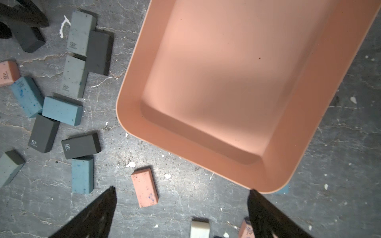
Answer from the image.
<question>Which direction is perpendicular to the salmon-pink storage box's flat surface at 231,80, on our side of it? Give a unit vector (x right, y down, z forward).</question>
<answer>[0.01, 0.11, -0.99]</answer>
